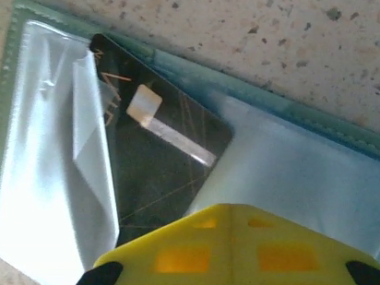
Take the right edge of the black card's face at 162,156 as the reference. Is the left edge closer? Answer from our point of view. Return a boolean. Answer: false
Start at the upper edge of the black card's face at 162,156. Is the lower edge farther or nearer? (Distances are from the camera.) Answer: farther
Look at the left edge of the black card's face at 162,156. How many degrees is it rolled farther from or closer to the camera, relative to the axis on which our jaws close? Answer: farther by 7°
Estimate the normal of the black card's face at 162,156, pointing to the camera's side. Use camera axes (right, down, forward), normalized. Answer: x=-0.22, y=0.28, z=-0.93
